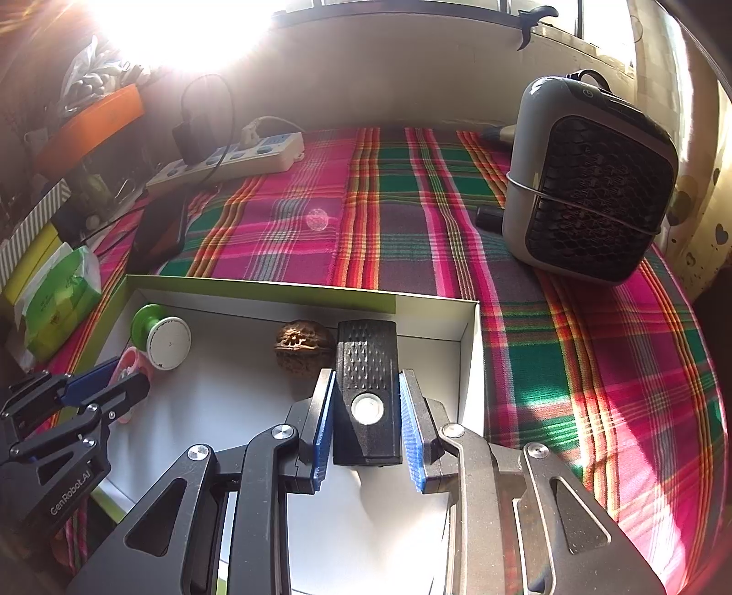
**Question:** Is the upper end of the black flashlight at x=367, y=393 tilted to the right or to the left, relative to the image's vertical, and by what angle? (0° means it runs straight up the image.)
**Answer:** 0°.

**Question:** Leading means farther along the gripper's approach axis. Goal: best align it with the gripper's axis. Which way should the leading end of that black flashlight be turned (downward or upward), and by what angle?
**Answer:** Turn it 38° downward.

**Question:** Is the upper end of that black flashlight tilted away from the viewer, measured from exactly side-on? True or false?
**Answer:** True.

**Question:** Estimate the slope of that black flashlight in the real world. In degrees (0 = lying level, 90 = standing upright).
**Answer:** 0°.

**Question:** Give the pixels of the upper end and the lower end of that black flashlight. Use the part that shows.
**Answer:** x=367, y=319 and x=366, y=466

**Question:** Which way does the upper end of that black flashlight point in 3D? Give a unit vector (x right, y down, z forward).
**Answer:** x=0.01, y=-0.78, z=0.63

